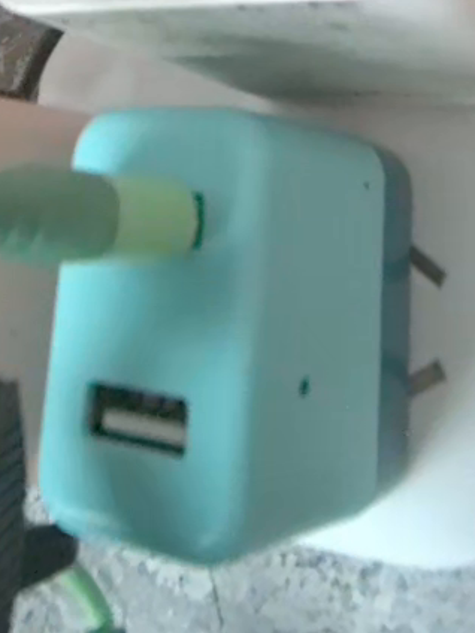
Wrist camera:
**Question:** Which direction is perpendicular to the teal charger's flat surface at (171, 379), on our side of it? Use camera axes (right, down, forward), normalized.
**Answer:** x=-0.49, y=0.06, z=-0.87

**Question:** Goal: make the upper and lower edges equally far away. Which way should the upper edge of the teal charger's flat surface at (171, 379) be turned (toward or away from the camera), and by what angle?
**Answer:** turn it 6 degrees away from the camera

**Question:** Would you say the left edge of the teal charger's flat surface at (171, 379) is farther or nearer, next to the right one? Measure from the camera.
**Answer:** farther

